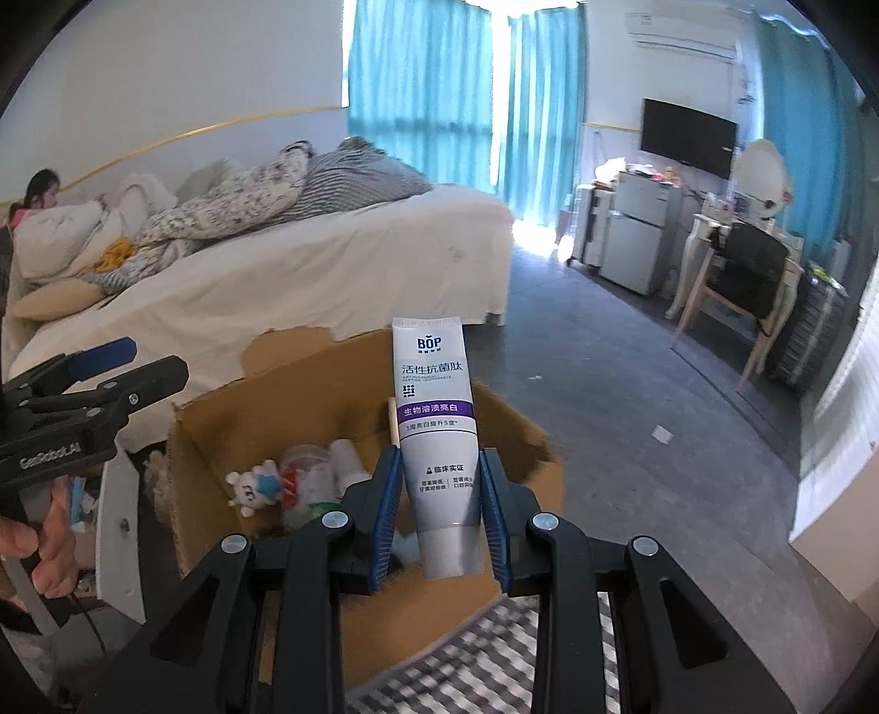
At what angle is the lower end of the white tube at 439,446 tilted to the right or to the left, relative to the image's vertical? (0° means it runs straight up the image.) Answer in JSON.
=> {"direction": "right", "degrees": 6}
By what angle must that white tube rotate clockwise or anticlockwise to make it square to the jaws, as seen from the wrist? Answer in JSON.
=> {"turn": "clockwise", "degrees": 8}
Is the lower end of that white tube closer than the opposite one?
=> yep
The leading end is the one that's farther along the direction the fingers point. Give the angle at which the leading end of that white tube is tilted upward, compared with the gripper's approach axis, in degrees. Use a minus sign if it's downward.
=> 51
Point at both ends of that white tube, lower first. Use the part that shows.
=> 453,576 and 425,315
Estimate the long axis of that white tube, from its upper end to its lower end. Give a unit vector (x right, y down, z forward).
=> [0.10, 0.90, -0.43]
